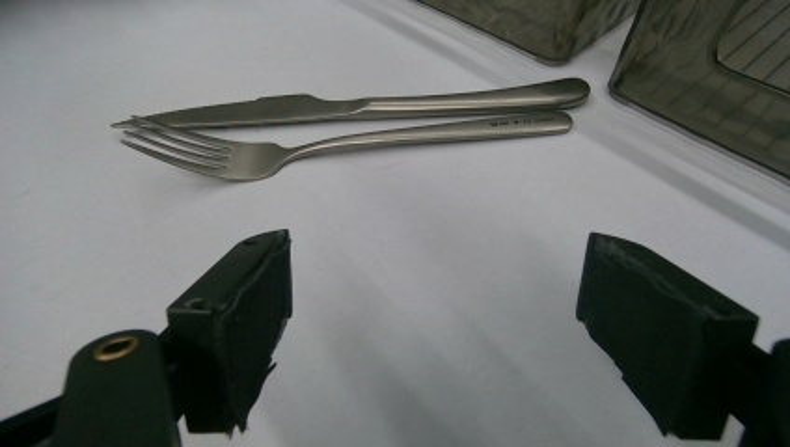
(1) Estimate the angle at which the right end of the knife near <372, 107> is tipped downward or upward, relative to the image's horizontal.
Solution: Up by 3 degrees
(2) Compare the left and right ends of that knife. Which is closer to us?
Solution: Right
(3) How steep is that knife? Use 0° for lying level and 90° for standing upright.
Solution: 0 degrees
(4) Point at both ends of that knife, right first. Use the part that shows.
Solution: <589, 97> and <148, 119>
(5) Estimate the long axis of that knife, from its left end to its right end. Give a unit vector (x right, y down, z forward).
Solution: (1.00, -0.03, -0.07)
